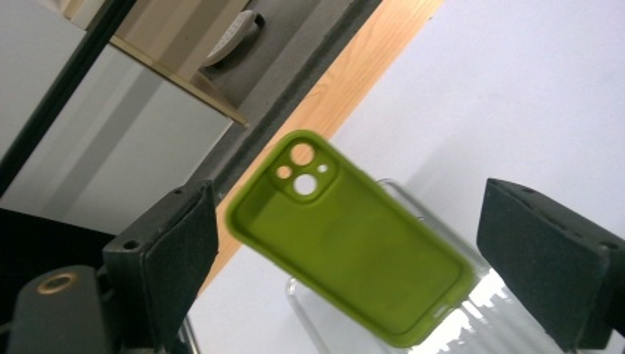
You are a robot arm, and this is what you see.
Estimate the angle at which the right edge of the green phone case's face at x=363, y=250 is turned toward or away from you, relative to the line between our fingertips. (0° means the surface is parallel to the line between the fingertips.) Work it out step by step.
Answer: Normal (right, down, forward): (0.06, 0.25, -0.97)
Line between the fingertips: (1.00, 0.00, 0.00)
Result: 4 degrees away
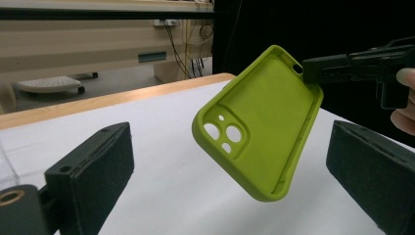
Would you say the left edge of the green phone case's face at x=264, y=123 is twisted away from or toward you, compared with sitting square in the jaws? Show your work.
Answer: Normal (right, down, forward): (0.44, -0.47, -0.76)
Line between the fingertips: (1.00, 0.00, 0.00)
Result: Toward
